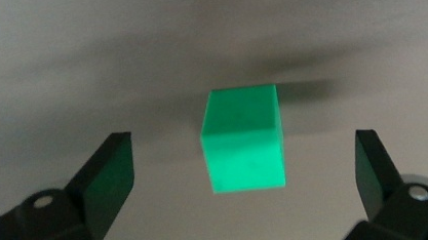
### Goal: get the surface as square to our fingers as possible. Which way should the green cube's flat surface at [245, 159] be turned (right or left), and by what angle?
turn it 4° right

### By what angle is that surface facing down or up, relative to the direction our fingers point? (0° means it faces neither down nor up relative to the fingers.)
15° down

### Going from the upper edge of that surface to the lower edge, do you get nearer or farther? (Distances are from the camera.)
farther

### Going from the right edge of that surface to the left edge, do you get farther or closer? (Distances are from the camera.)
farther

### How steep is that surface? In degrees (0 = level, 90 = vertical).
4°

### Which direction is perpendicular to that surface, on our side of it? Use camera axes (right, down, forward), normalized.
[-0.18, 0.62, -0.76]

